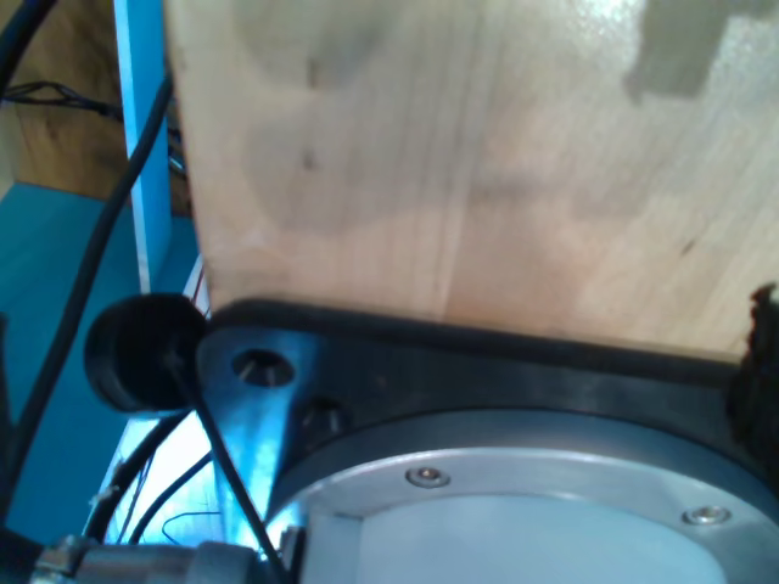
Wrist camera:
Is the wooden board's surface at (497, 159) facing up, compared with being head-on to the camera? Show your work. Normal (right, down, forward): [-0.09, 0.72, -0.68]
Result: no
